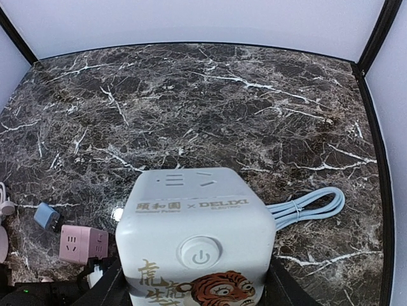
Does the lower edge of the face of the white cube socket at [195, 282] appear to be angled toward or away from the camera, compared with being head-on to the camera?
away
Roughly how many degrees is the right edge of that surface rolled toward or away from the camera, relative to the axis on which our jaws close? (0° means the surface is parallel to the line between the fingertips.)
7° away
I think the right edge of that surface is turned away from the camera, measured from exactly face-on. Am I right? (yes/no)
yes
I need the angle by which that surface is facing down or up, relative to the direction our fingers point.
13° up
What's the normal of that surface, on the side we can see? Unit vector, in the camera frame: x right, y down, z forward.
(0.13, 0.21, -0.97)
